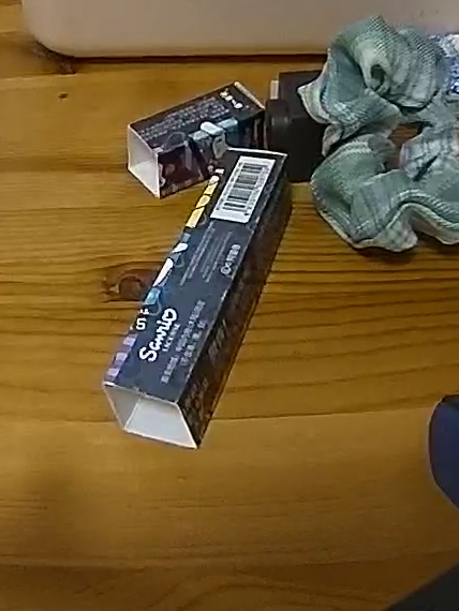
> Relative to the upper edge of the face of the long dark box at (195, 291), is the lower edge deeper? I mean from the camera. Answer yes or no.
No
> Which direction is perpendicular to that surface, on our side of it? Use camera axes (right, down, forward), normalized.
x=-0.04, y=-0.66, z=-0.75
